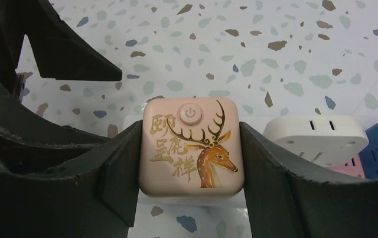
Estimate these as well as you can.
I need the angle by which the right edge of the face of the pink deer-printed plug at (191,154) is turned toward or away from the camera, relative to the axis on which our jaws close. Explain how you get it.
Normal (right, down, forward): [-0.03, -0.38, -0.92]
Line between the fingertips: [1.00, 0.00, -0.02]
Result: 1° toward
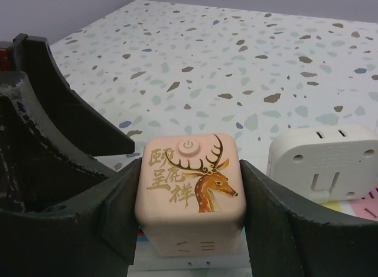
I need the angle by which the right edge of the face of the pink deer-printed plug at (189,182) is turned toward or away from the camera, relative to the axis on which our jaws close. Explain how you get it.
Normal (right, down, forward): [-0.06, -0.60, -0.80]
Line between the fingertips: [1.00, 0.00, -0.02]
Result: 2° toward
